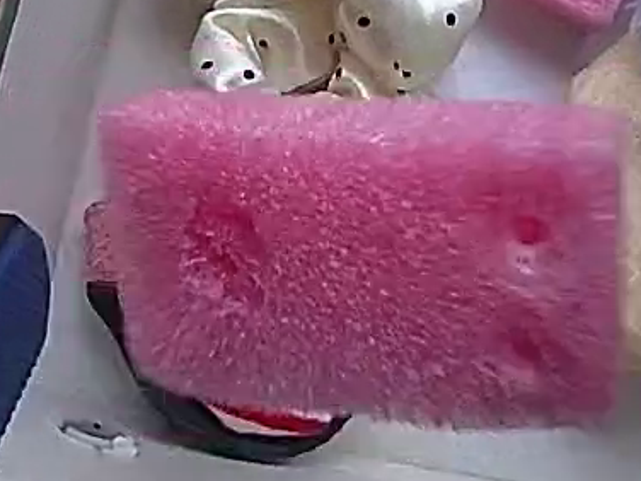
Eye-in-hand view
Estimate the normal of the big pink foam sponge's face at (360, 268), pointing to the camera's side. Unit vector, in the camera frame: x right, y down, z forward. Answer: x=-0.08, y=0.37, z=-0.92
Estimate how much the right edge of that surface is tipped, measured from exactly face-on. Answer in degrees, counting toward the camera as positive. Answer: 3
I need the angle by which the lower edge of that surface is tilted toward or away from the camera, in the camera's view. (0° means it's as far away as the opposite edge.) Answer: 24° away
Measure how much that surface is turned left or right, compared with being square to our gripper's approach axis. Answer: 3° left
